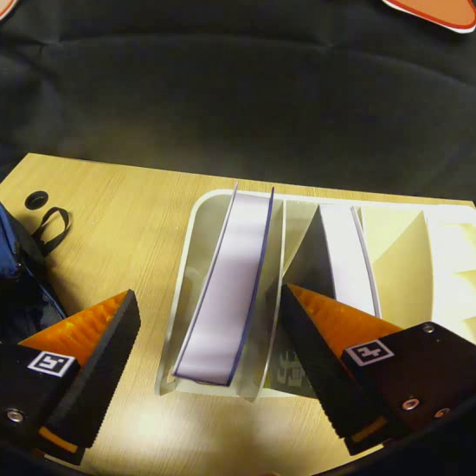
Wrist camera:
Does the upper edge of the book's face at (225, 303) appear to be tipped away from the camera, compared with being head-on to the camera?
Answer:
Yes
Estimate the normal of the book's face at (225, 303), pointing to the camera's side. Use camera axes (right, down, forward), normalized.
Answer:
(0.06, -0.53, -0.85)
